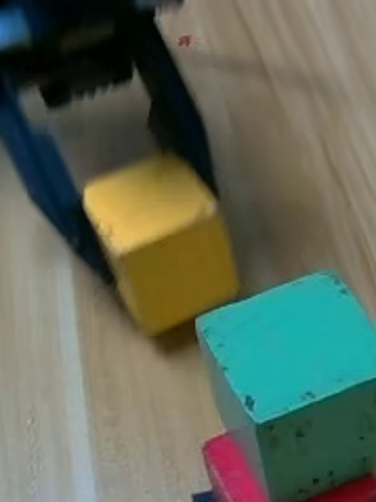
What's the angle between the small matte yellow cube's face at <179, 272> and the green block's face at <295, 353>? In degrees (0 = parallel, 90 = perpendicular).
88 degrees
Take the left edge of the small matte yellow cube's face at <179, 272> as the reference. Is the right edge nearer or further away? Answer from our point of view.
further away
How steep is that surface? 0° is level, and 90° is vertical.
86 degrees
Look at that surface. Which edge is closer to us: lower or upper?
upper
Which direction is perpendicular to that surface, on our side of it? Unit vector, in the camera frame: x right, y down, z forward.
[0.38, 0.48, -0.79]
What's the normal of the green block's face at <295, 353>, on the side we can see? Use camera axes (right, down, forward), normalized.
[-0.20, -0.77, -0.60]
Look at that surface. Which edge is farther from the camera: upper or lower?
upper
